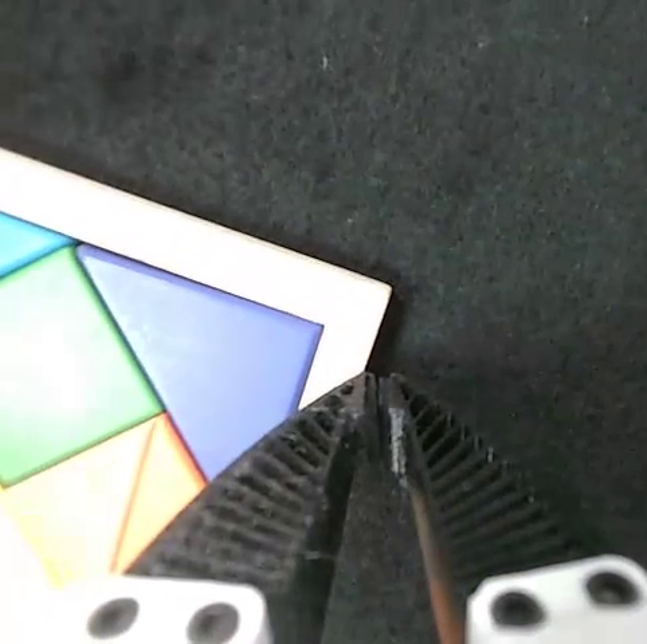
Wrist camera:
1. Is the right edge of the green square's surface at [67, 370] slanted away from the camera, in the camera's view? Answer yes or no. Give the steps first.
Normal (right, down, forward): [-0.16, 0.16, -0.97]
Result: no
